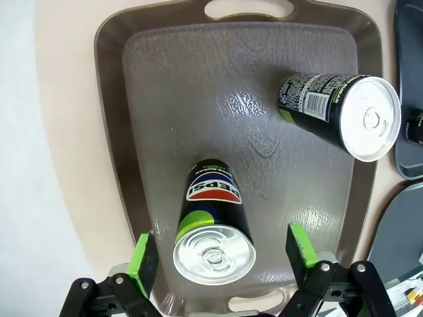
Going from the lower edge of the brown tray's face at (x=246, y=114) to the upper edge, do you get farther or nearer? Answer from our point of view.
Nearer.

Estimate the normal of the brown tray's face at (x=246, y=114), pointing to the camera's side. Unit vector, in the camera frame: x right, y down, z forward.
[0.06, 0.33, -0.94]

